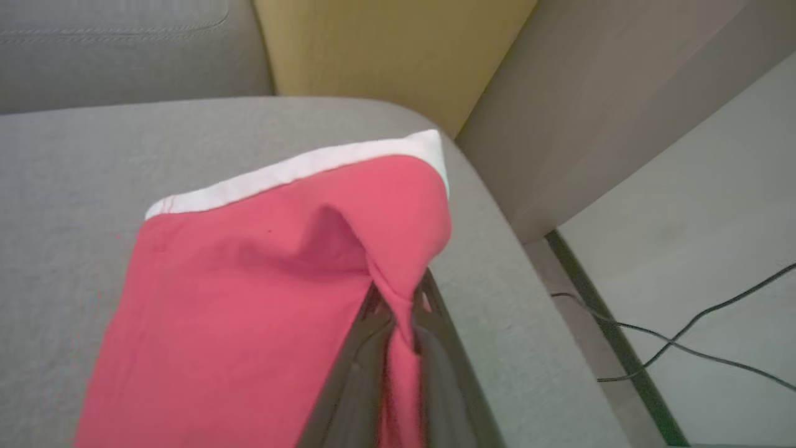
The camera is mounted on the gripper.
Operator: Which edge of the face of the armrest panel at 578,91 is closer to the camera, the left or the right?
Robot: Right
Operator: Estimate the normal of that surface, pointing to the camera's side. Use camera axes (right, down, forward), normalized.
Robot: x=-0.85, y=0.23, z=-0.48
